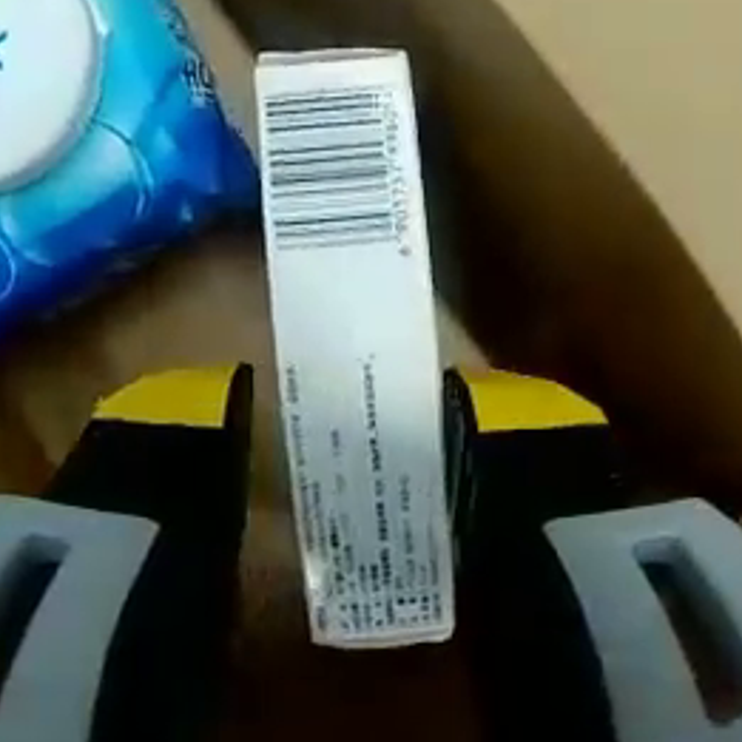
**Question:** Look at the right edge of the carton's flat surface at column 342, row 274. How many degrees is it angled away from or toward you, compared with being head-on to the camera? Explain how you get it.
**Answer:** Normal (right, down, forward): x=0.13, y=0.17, z=-0.98
Result: Away from me by 5°

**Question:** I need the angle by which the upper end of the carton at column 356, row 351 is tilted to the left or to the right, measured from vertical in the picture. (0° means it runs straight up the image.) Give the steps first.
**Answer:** Ends: upper column 329, row 46; lower column 382, row 648
Result: To the left by 5°

